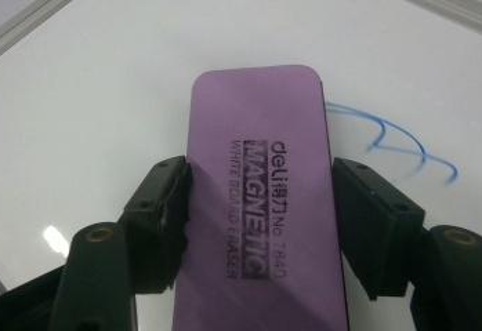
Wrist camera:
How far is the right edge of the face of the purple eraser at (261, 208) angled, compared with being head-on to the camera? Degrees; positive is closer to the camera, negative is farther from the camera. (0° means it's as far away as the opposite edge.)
0

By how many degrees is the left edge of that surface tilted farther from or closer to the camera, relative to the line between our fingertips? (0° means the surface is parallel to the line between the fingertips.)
6 degrees farther.

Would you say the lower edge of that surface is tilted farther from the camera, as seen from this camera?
No.

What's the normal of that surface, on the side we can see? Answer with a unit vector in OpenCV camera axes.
x=-0.06, y=-0.32, z=-0.95

